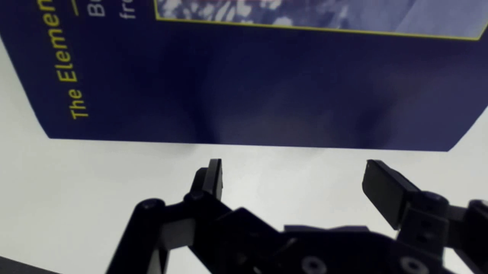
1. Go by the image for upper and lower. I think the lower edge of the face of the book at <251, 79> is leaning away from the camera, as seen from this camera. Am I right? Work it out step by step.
Normal (right, down, forward): x=0.03, y=0.63, z=-0.77
Result: yep
